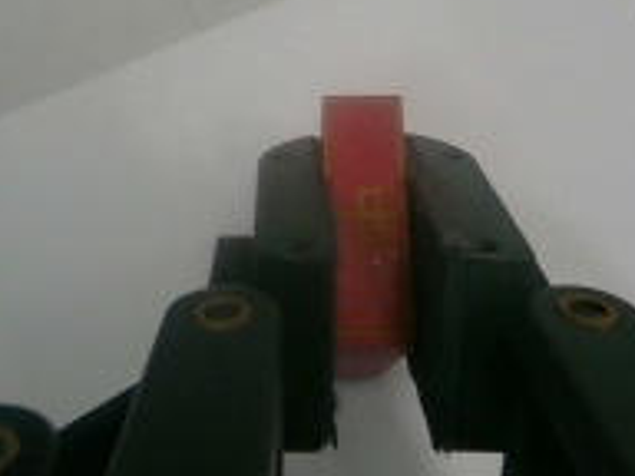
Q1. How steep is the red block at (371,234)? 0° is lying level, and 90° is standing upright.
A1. 3 degrees

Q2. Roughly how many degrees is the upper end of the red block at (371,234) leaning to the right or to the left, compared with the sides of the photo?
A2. 2 degrees to the left

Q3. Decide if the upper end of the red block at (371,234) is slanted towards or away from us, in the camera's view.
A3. away from us

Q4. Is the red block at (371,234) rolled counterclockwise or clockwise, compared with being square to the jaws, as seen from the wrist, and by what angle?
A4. 0 degrees

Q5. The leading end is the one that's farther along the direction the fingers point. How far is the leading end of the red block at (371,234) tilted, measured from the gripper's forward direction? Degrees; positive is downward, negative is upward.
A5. -47

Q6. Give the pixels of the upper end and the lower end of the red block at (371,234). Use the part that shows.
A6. (365,95) and (376,378)

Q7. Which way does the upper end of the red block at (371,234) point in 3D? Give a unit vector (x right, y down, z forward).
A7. x=0.00, y=-0.95, z=0.33

